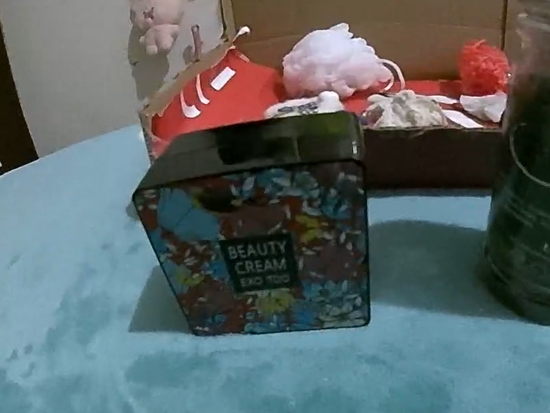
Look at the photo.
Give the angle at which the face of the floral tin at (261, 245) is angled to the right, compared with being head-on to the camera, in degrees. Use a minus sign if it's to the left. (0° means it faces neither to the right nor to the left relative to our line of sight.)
-9
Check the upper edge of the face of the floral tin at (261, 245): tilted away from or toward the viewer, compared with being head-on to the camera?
toward
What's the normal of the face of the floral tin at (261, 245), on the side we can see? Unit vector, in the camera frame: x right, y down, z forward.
(-0.11, 0.52, -0.85)
